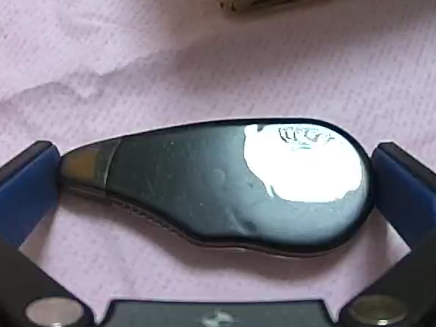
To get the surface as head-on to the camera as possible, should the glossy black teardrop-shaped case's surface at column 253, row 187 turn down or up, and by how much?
Turn it down by 15°
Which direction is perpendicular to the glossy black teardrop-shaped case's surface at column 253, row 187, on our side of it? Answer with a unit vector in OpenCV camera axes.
x=-0.04, y=-0.31, z=-0.95
